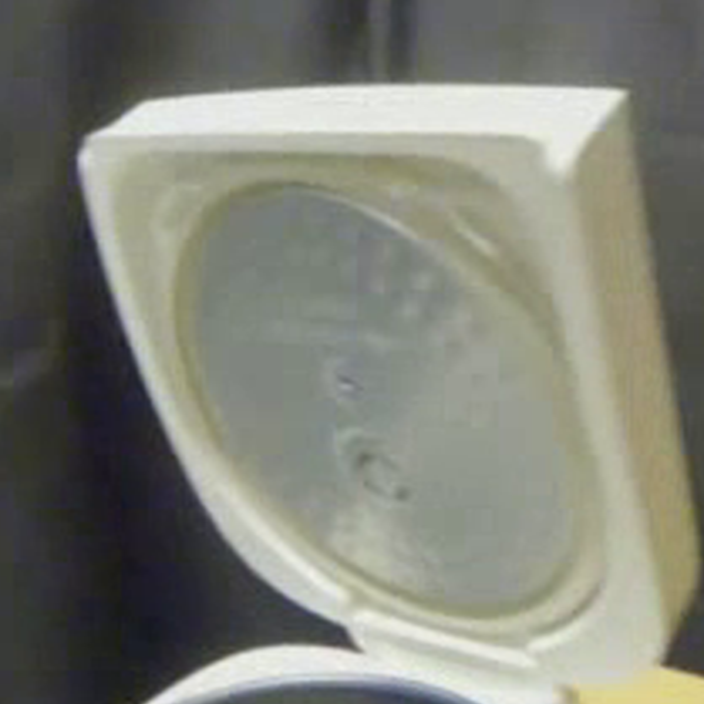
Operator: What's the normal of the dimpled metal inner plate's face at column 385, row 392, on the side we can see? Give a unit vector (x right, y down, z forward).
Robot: [-0.69, 0.44, -0.57]
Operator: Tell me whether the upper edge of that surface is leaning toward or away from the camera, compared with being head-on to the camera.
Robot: toward
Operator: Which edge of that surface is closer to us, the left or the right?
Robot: right
